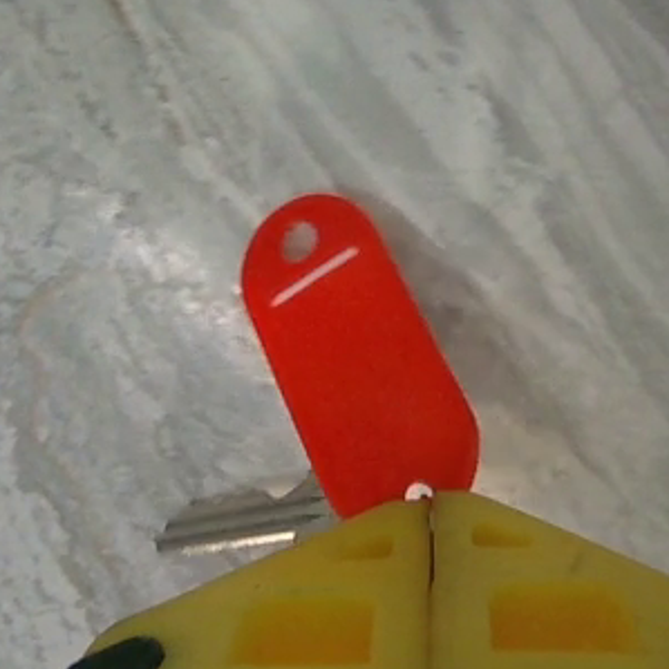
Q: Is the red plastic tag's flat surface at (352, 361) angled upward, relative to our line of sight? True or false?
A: true
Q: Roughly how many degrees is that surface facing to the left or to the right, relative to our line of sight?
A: 24° left
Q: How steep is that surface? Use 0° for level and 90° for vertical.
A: 24°
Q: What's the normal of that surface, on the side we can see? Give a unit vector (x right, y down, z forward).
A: x=-0.42, y=-0.18, z=-0.89
